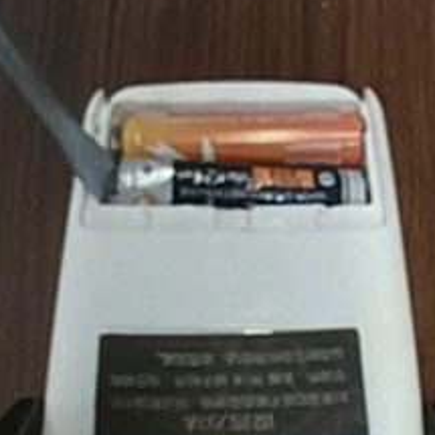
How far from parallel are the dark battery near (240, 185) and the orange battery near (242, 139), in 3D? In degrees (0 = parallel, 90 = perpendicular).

2°.

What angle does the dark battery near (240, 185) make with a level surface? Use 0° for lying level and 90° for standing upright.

22°.

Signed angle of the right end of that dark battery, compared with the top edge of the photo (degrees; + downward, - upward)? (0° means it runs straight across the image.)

2

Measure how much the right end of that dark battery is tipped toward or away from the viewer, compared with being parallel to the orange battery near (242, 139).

Away by 2°.

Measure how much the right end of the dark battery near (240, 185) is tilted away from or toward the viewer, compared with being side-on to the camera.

Toward by 1°.

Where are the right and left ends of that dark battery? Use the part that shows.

(367, 189) and (113, 179)

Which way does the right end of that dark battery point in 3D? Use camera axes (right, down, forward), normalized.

x=1.00, y=0.04, z=-0.04

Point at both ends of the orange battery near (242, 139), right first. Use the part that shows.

(363, 140) and (122, 136)

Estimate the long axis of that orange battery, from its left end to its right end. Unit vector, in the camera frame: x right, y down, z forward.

x=1.00, y=0.03, z=-0.07

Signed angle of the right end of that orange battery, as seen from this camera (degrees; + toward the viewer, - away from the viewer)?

2

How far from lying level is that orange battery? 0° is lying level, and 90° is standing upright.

21°.

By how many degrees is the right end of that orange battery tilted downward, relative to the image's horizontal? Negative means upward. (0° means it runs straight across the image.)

1

